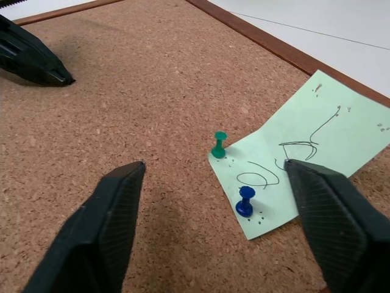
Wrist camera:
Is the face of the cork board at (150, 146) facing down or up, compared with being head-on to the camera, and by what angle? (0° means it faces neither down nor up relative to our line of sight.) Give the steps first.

Normal (right, down, forward): x=-0.05, y=-0.65, z=-0.75
Result: 42 degrees up

